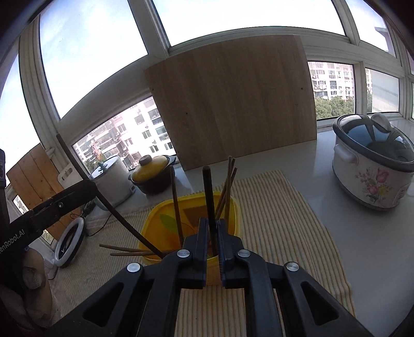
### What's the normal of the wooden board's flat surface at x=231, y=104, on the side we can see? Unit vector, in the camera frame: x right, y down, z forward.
(-0.03, 0.49, -0.87)

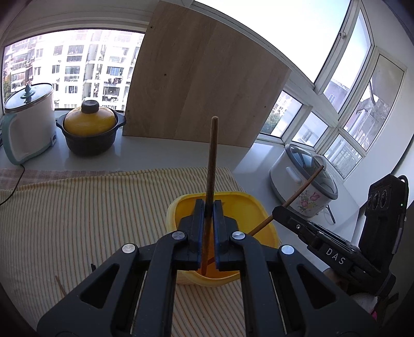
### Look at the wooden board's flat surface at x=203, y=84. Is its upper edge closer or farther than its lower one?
closer

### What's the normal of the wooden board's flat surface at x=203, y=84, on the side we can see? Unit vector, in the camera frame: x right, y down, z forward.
(0.39, 0.67, -0.63)

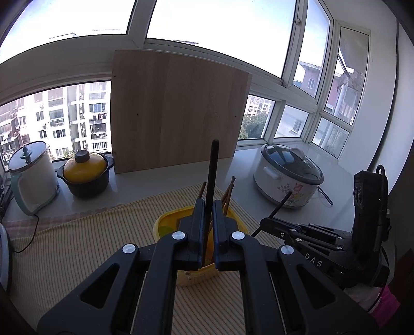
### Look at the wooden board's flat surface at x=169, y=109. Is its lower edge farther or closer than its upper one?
farther

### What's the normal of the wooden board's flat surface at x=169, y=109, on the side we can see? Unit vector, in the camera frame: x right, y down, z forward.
(0.53, 0.49, -0.69)

